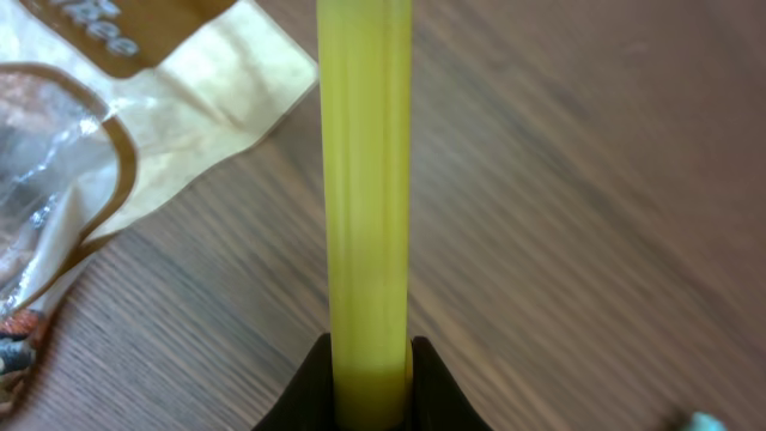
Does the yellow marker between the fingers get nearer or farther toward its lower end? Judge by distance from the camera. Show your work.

Ends: lower (369, 429); upper (367, 0)
Axis, upper to lower (right, down, forward): (0.00, 0.98, 0.22)
Result: farther

